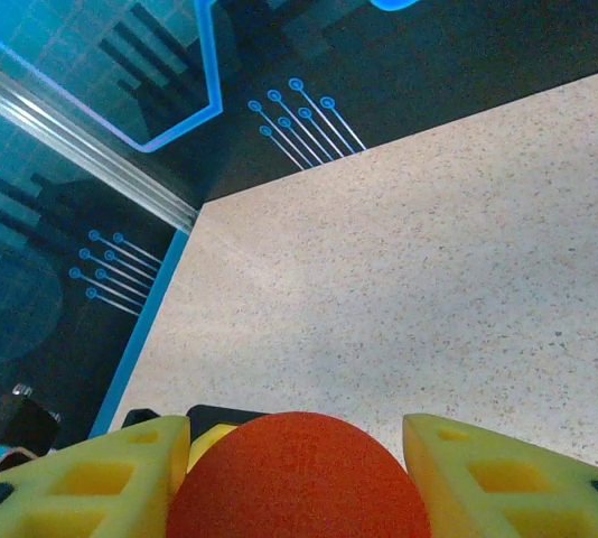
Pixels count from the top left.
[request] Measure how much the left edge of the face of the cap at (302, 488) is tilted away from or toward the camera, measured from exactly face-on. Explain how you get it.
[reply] Normal (right, down, forward): (-0.06, -0.82, -0.57)
Result: 3 deg away.
